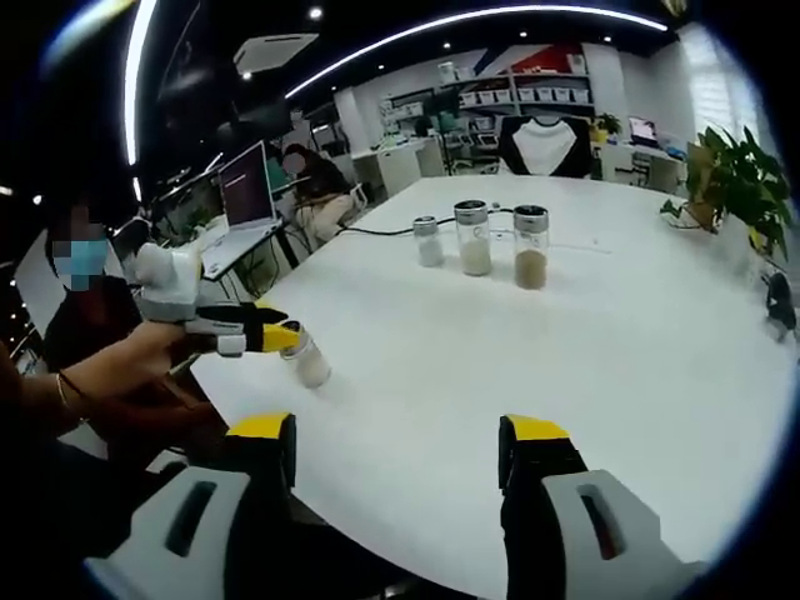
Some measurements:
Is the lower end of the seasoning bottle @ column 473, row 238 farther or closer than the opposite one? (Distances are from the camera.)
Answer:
farther
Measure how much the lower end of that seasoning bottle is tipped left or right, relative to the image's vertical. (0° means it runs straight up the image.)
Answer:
right by 5 deg
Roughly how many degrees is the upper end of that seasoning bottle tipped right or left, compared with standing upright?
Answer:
right by 2 deg
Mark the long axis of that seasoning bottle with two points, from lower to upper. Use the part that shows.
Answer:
column 476, row 275 and column 469, row 200
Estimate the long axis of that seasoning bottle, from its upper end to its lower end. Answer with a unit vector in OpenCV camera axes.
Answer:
(0.20, 0.78, 0.59)
